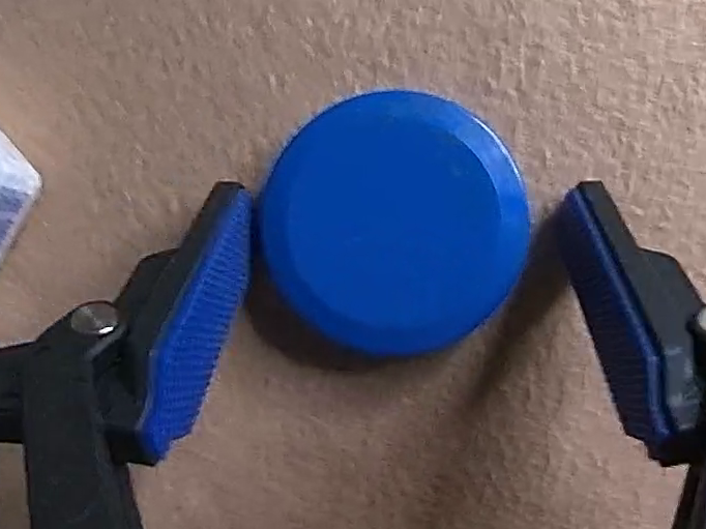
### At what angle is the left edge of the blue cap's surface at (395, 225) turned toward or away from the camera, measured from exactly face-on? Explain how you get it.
Normal (right, down, forward): x=-0.14, y=0.14, z=-0.98
Result: Away by 4 deg

